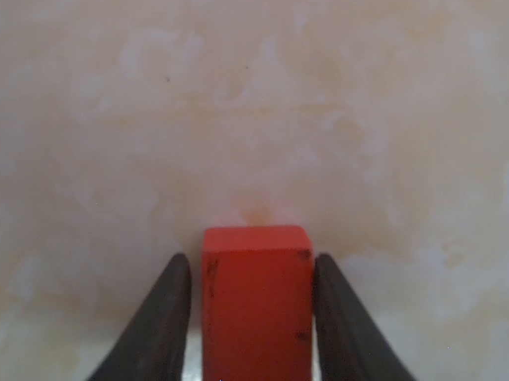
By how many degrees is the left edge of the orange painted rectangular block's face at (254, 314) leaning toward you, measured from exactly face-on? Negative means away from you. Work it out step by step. Normal (right, down, forward): (0.07, 0.27, -0.96)
Result: 4
